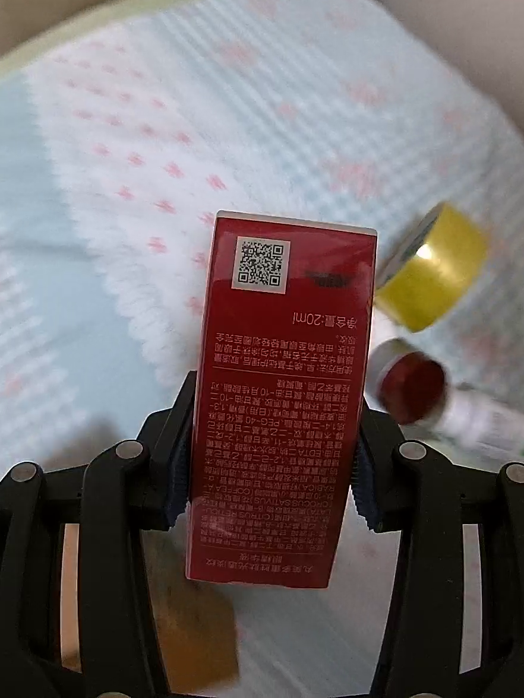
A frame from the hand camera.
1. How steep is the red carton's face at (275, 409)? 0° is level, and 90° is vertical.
12°
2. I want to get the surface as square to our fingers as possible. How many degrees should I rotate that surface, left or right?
0°
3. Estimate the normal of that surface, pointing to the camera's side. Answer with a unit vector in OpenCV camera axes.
[-0.02, 0.06, -1.00]
